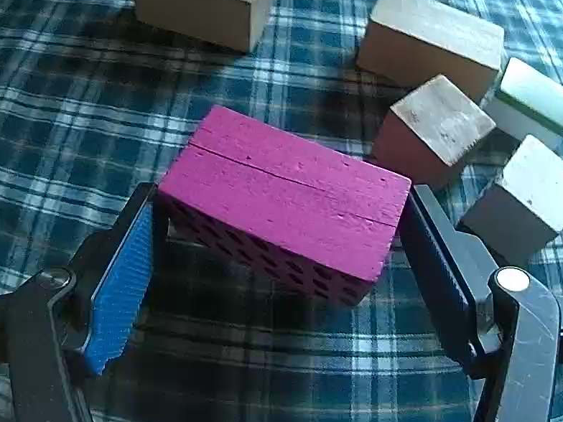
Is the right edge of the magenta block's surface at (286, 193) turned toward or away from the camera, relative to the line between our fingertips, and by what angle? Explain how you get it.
Normal (right, down, forward): x=0.01, y=-0.41, z=-0.91
Line between the fingertips: x=1.00, y=0.00, z=0.02
Result: 0°.
